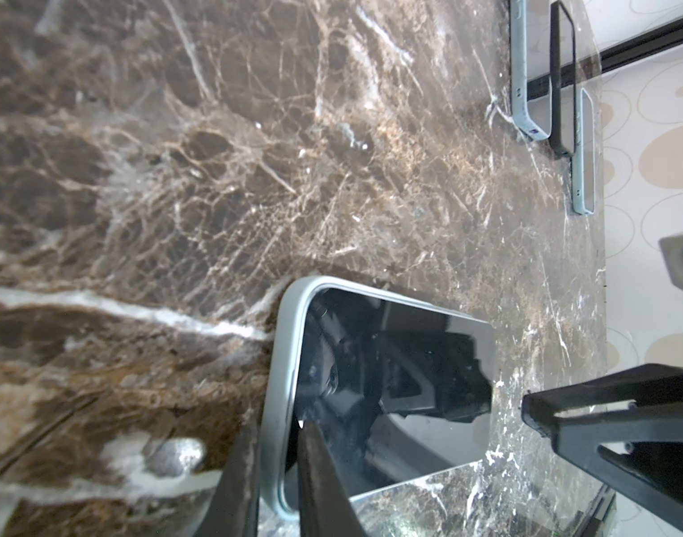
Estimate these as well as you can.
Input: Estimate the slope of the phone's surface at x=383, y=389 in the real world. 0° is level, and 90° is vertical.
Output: 1 degree
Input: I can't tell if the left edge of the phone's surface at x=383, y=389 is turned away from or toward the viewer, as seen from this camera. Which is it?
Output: toward
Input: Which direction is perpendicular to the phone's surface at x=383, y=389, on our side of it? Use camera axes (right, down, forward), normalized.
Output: x=0.74, y=0.00, z=-0.67
